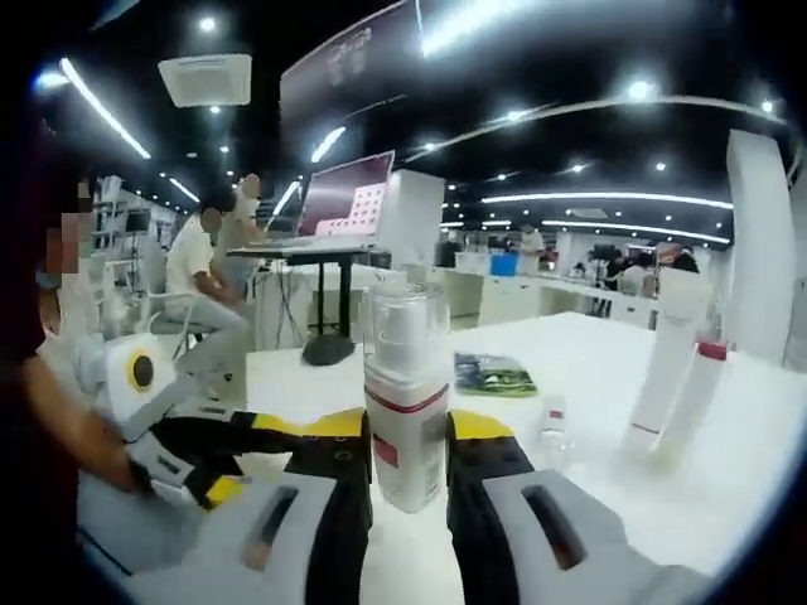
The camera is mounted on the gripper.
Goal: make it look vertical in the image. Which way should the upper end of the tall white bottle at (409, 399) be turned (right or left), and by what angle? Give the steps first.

Ends: upper (406, 283); lower (412, 512)
Result: turn it 2° right

